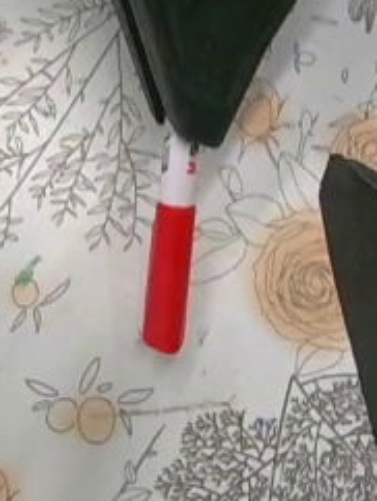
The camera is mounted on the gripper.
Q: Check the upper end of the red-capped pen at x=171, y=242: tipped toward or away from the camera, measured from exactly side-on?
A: Toward
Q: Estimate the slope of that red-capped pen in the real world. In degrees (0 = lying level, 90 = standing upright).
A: 25°
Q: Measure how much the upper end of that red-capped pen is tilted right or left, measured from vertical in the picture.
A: 5° right
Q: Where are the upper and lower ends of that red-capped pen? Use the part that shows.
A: x=181, y=136 and x=161, y=352
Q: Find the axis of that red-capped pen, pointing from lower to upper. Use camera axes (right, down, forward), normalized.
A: [0.10, -0.92, -0.39]
